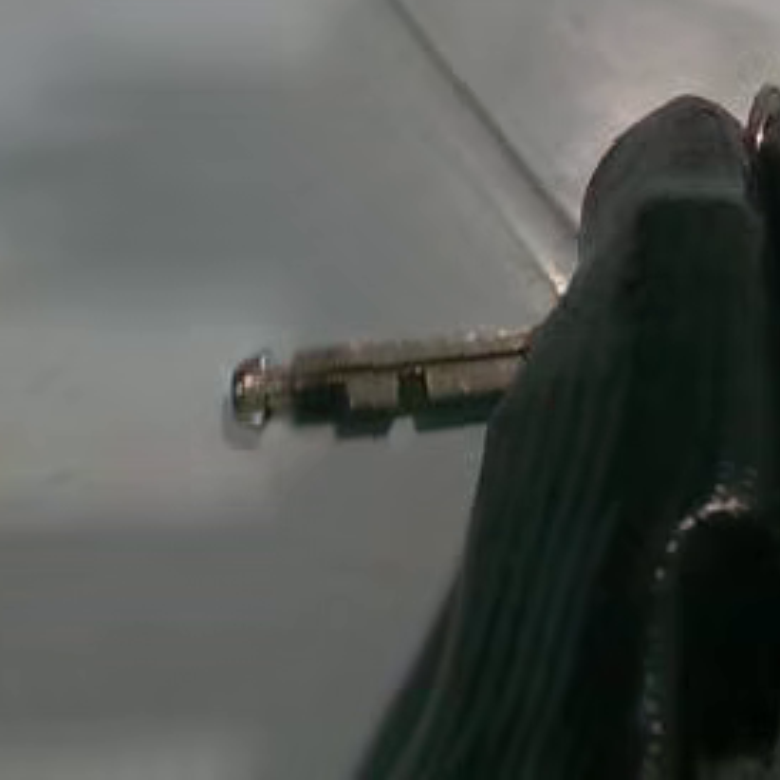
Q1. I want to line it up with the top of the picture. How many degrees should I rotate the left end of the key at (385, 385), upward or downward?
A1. turn it up by 4 deg

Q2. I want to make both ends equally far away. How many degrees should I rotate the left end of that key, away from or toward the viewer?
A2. turn it toward the viewer by 3 deg

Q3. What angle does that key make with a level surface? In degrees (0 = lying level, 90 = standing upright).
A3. 4 deg

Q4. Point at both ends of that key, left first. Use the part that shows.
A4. (228, 396) and (534, 374)

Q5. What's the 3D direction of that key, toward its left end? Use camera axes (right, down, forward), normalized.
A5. x=-1.00, y=0.05, z=0.05

